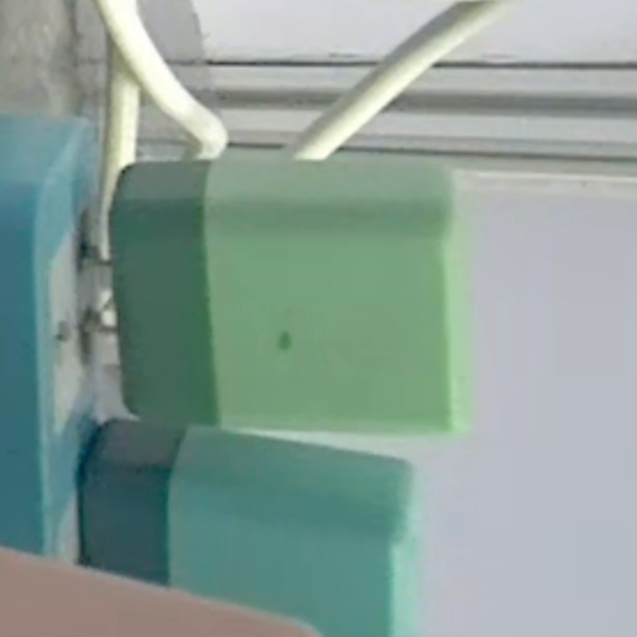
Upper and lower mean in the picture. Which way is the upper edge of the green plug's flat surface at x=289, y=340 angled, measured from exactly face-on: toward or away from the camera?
toward the camera

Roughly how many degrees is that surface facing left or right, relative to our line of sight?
left by 3 degrees

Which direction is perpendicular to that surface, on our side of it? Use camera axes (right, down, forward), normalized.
x=-0.04, y=0.41, z=-0.91

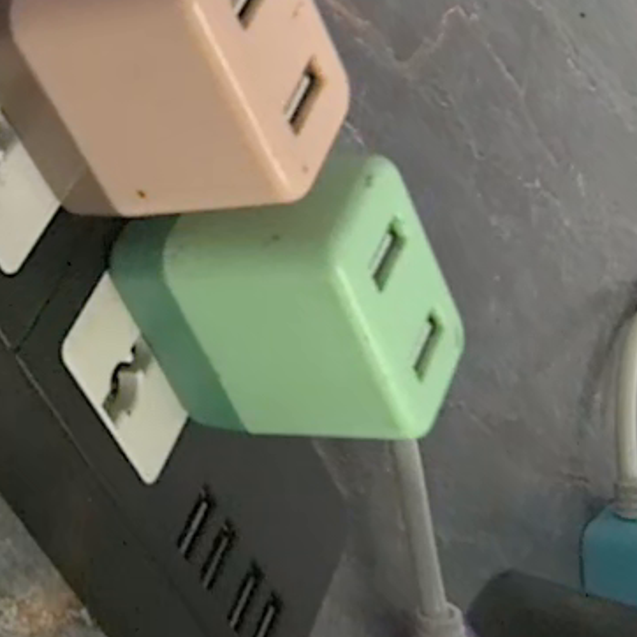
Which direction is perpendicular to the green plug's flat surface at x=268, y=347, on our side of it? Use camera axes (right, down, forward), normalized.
x=-0.38, y=0.70, z=-0.60

